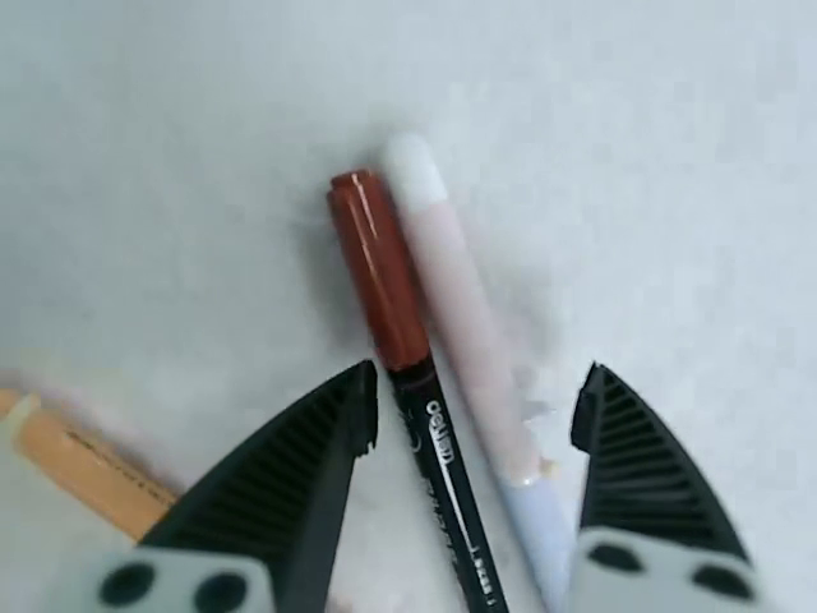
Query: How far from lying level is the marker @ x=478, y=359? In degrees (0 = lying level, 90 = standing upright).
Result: 1°
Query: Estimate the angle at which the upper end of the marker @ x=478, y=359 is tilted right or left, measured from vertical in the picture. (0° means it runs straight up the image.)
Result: 20° left
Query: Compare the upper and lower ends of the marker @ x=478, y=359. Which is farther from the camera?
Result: the lower end
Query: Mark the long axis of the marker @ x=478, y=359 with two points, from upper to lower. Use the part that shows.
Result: x=397, y=136 and x=570, y=608
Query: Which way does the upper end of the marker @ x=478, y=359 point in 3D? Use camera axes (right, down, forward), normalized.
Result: [-0.35, -0.92, -0.17]
